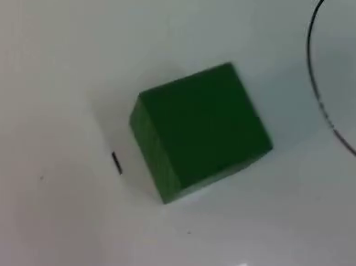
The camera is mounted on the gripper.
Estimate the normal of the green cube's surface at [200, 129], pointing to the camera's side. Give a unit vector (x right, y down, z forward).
[0.16, -0.29, -0.94]
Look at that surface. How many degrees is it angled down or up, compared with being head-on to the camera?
18° up
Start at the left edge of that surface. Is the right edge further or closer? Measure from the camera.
further
